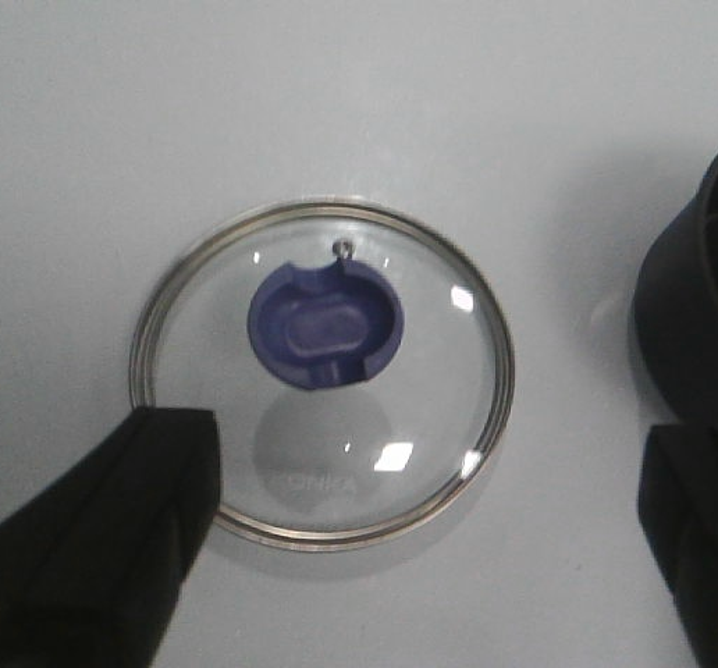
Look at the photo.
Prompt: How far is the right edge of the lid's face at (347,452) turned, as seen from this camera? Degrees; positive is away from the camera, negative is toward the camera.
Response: 0

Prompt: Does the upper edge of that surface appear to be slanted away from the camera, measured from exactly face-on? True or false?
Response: true

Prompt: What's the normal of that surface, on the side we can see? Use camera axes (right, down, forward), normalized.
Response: (0.02, -0.33, -0.94)

